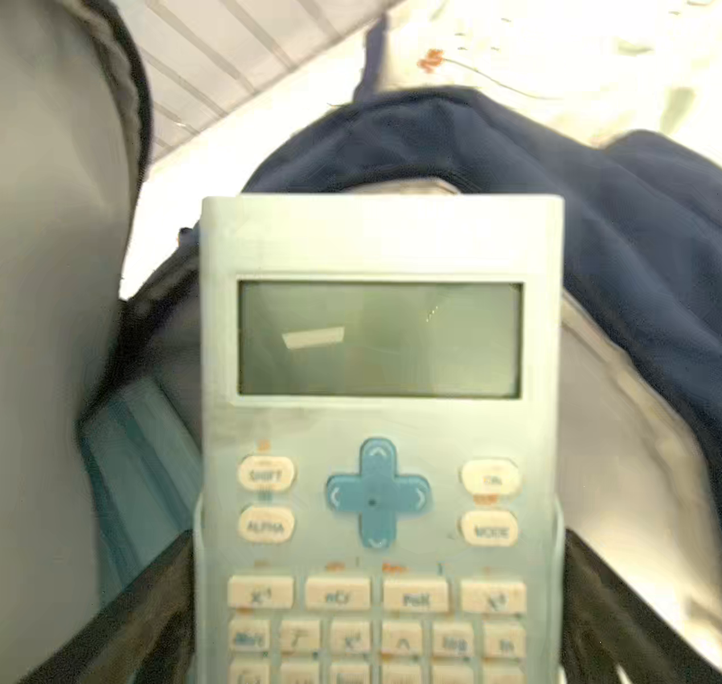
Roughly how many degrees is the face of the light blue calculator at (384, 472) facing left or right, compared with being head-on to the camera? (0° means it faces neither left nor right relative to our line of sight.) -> left by 1 deg
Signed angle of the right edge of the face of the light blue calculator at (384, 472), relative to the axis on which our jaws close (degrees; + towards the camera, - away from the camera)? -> 2
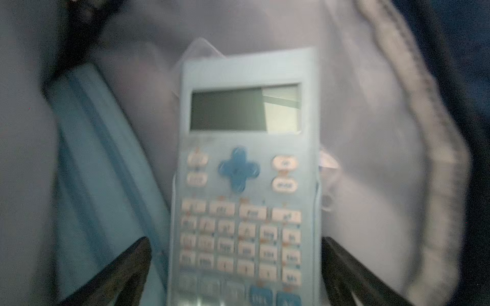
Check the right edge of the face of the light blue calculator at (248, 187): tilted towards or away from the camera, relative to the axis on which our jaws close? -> towards the camera
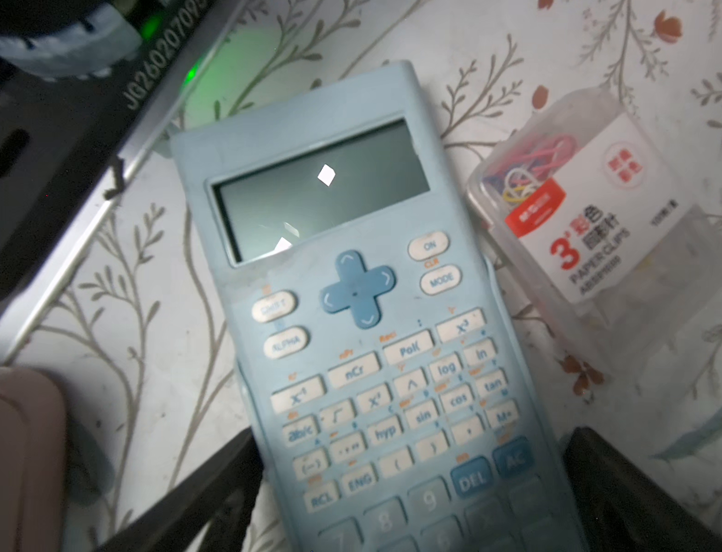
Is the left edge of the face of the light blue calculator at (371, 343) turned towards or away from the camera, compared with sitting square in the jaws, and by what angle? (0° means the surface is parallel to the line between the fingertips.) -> towards the camera by 3 deg
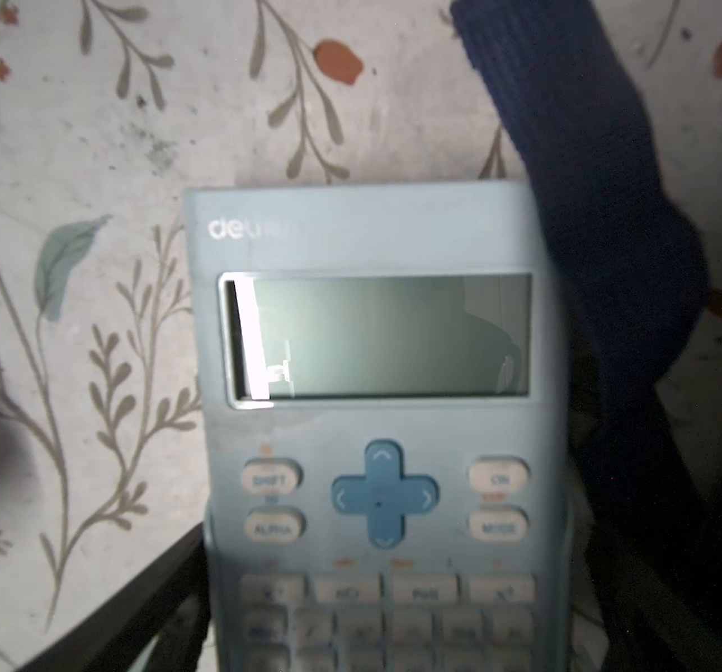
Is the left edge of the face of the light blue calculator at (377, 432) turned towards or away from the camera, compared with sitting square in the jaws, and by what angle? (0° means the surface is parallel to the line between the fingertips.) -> away from the camera by 2 deg
